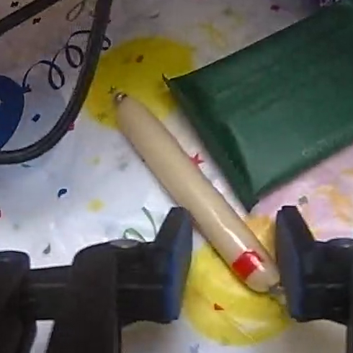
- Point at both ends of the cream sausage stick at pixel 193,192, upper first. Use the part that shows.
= 115,95 and 274,288
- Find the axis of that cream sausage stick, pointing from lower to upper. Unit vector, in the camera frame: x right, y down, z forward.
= [-0.59, -0.73, 0.36]
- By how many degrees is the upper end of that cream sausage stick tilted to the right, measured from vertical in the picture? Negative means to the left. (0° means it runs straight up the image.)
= -39
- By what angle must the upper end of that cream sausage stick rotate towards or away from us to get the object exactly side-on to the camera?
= turn it 20° towards us
